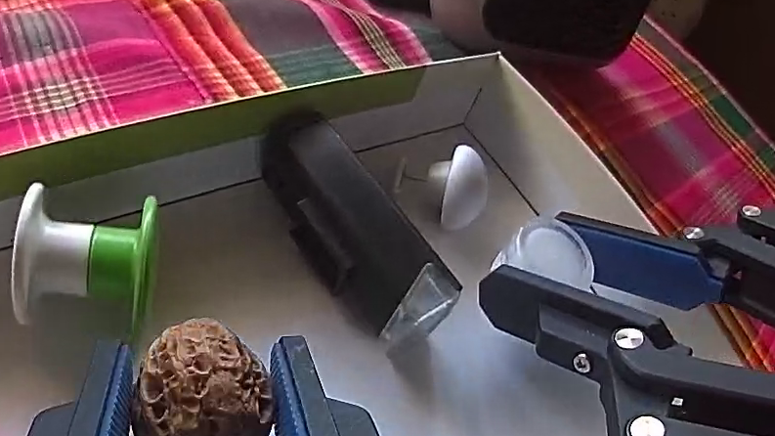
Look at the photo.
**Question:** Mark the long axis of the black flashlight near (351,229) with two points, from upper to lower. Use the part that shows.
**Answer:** (274,122) and (425,337)

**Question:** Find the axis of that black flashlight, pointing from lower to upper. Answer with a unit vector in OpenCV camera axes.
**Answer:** x=-0.57, y=-0.77, z=0.29

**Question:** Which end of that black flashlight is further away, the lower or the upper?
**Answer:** Upper

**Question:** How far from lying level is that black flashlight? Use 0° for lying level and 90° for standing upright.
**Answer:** 4 deg

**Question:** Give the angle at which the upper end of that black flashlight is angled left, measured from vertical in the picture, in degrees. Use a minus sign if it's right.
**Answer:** 35

